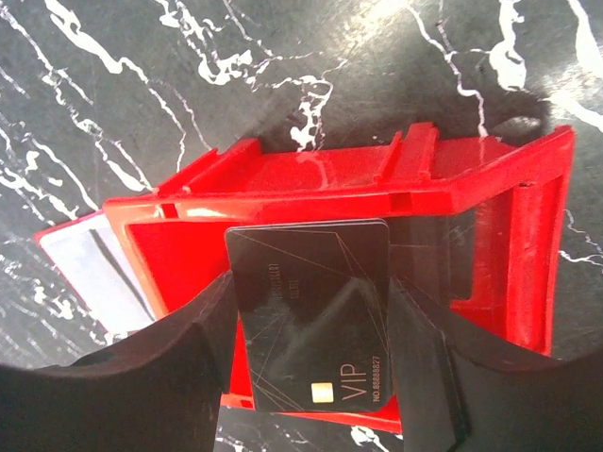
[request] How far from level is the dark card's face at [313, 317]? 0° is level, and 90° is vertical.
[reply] 18°
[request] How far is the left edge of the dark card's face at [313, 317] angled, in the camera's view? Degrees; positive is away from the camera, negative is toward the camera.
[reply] 3
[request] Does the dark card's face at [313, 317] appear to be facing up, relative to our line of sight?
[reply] no
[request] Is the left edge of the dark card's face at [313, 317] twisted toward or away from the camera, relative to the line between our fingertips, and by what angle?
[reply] away by 2°
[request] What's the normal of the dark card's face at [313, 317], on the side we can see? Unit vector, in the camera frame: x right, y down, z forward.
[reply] x=-0.07, y=0.39, z=-0.92
